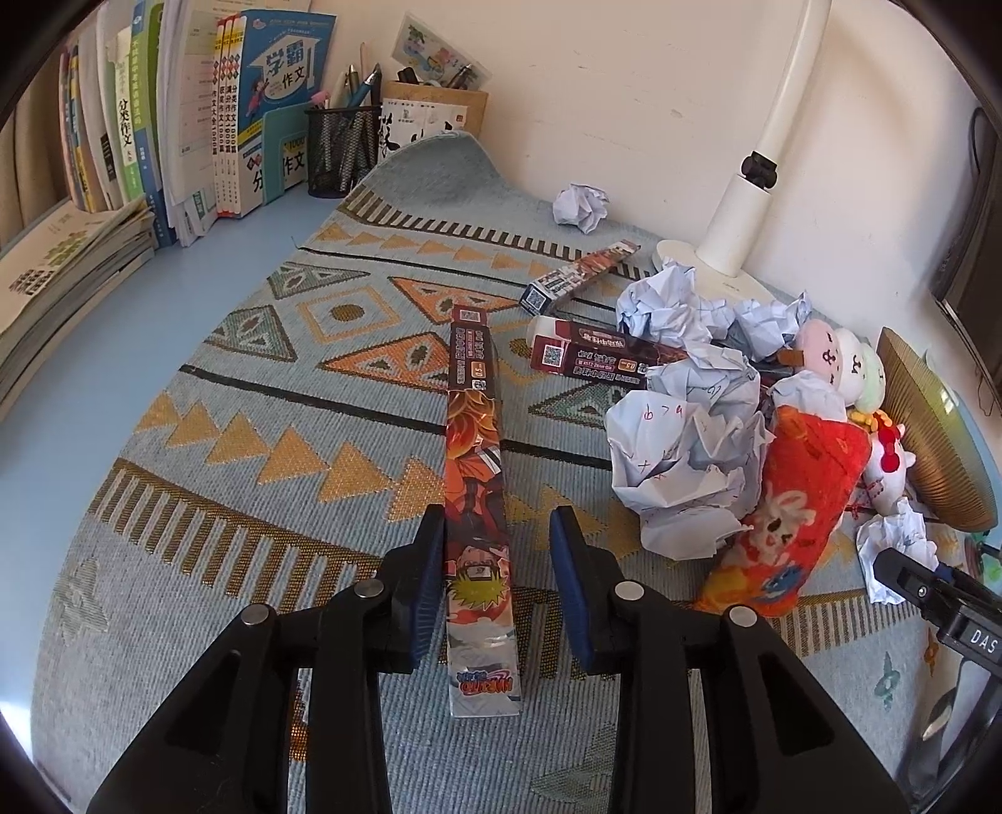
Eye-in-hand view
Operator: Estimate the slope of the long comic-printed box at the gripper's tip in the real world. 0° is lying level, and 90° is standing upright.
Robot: 2°.
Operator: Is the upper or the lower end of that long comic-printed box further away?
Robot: Upper.
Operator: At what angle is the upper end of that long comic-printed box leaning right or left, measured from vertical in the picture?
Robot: Left by 2°.
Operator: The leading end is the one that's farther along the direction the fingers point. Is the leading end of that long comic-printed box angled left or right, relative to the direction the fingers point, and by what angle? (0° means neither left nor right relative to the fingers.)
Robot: Left by 3°.
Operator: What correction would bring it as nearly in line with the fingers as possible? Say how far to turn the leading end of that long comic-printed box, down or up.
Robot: Turn it down by 33°.
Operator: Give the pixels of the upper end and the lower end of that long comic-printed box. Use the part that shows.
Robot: (471, 306) and (483, 716)
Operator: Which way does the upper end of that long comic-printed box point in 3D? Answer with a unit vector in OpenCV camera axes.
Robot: [-0.06, -0.73, 0.68]
